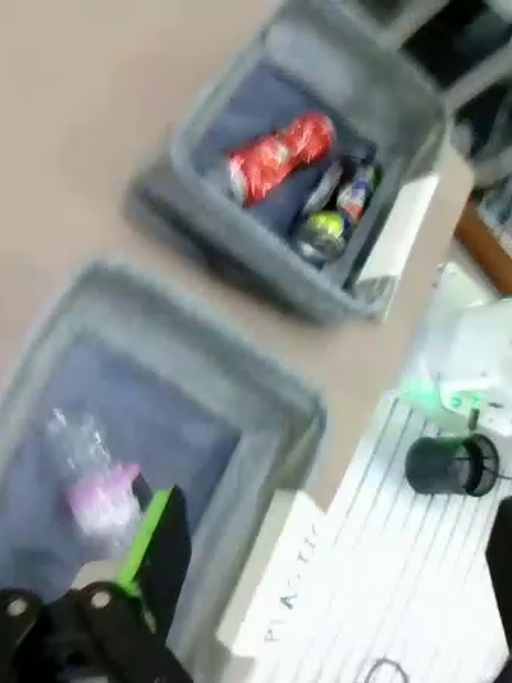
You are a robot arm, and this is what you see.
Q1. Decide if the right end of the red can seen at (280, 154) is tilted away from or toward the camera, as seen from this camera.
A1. Away

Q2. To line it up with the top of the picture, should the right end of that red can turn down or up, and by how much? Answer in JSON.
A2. {"turn": "down", "degrees": 32}

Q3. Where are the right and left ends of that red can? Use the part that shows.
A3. (332, 123) and (228, 187)

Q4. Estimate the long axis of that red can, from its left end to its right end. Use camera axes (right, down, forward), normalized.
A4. x=0.68, y=-0.60, z=0.42

